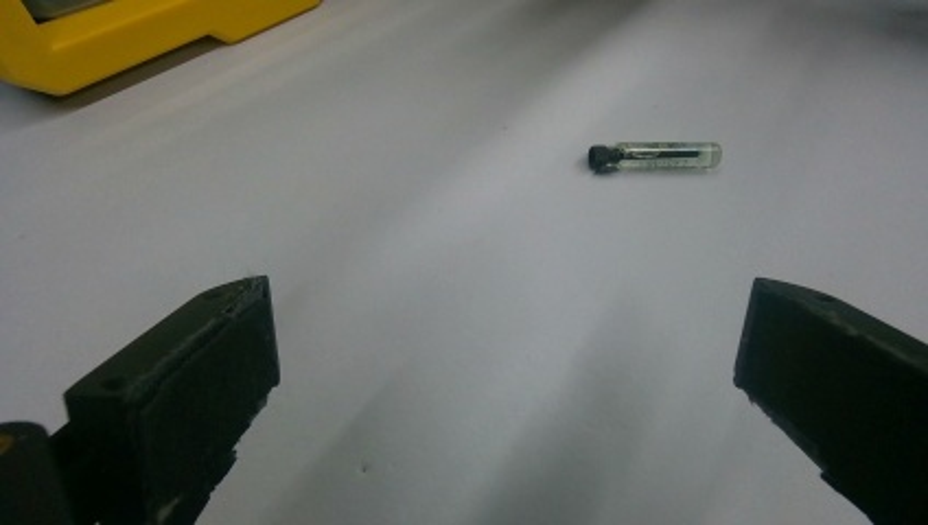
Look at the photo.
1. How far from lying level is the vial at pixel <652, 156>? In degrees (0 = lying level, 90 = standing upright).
3 degrees
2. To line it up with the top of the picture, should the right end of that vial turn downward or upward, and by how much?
turn it 2 degrees downward
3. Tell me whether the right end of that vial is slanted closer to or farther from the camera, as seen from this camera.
farther from the camera
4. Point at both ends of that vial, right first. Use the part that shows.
<720, 153> and <589, 159>
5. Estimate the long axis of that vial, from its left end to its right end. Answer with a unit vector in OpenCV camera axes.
(0.99, -0.07, 0.10)
